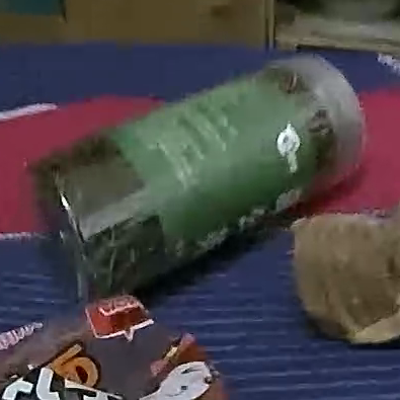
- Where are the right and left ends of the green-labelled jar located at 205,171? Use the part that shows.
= 357,96 and 54,249
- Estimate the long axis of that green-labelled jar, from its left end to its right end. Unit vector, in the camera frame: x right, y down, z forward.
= (0.79, -0.42, 0.46)
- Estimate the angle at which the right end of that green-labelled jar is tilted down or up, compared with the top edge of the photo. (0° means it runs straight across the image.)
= Up by 27°.
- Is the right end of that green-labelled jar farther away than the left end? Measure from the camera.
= Yes.
